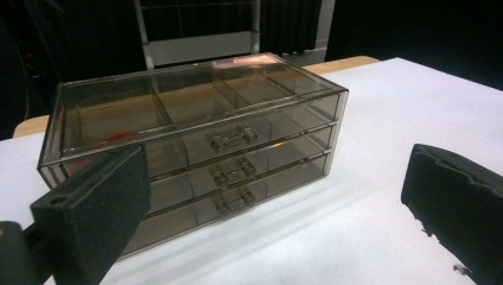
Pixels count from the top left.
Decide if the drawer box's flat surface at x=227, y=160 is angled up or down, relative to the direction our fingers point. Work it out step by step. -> Normal (right, down, forward): [0.48, 0.46, -0.75]
Fingers: [0.00, -0.30, 0.95]
Result: Down
